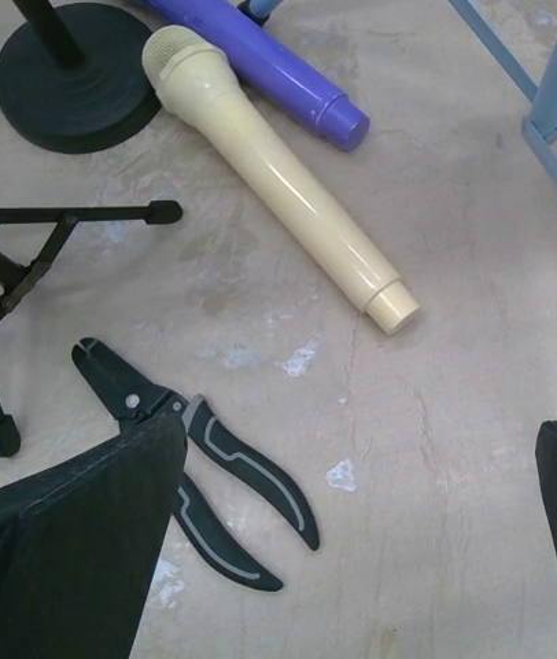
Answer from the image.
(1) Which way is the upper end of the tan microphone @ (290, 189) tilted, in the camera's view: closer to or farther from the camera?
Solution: farther
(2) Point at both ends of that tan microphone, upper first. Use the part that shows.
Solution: (152, 34) and (408, 321)
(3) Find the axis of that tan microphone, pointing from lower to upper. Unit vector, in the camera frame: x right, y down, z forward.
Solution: x=-0.62, y=-0.74, z=0.27
